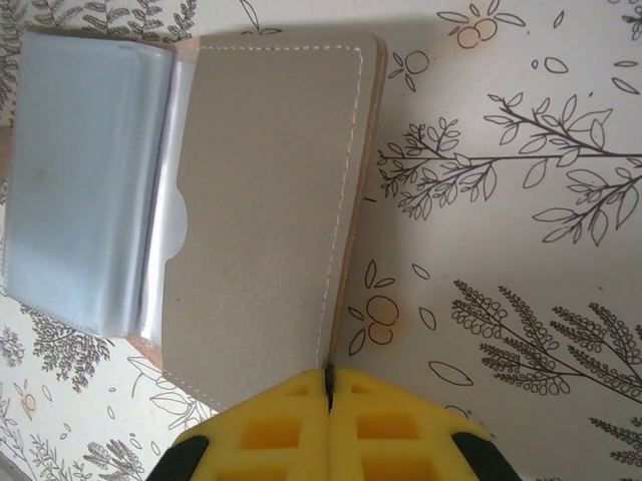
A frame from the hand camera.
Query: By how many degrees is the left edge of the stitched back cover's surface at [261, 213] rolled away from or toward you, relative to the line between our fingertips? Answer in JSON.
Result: {"direction": "away", "degrees": 29}
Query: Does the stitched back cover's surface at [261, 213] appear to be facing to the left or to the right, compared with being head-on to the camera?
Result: left
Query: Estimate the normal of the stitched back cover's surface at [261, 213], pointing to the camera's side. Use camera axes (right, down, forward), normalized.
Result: (-0.50, 0.06, -0.87)
